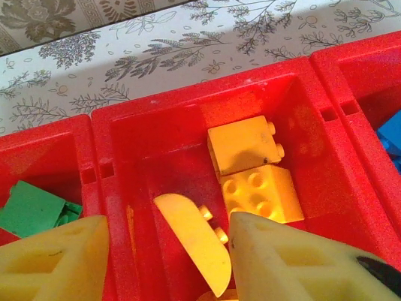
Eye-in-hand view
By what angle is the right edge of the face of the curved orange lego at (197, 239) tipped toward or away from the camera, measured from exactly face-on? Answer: Away by 2°
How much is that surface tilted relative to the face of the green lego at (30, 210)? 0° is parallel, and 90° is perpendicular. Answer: 5°
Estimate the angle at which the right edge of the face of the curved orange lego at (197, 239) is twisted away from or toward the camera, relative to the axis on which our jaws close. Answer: Toward by 3°
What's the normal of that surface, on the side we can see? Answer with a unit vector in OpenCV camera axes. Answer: (0.05, -0.31, -0.95)
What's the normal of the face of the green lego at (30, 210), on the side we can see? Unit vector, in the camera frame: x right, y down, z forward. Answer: (-0.01, -0.26, -0.97)
